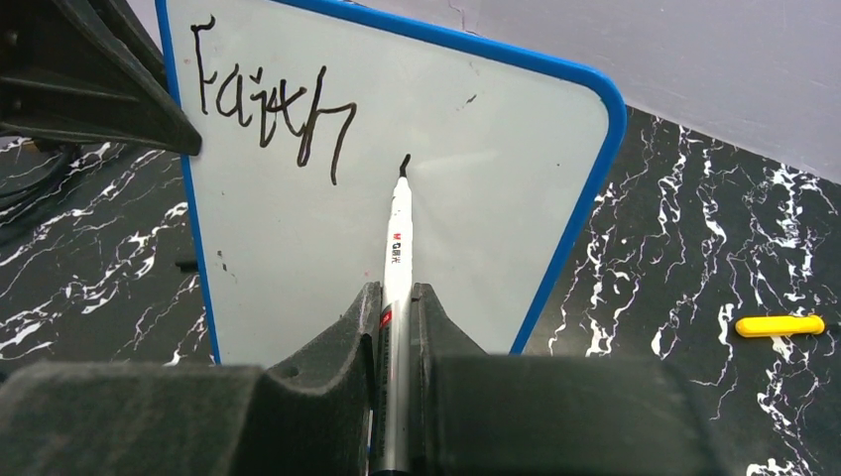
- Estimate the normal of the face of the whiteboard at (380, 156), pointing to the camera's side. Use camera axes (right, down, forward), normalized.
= x=-0.35, y=0.51, z=-0.79
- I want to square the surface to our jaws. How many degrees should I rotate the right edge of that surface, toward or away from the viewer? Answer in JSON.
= {"turn": "away", "degrees": 21}
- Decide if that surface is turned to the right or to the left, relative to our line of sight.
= left
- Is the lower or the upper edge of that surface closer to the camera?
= upper
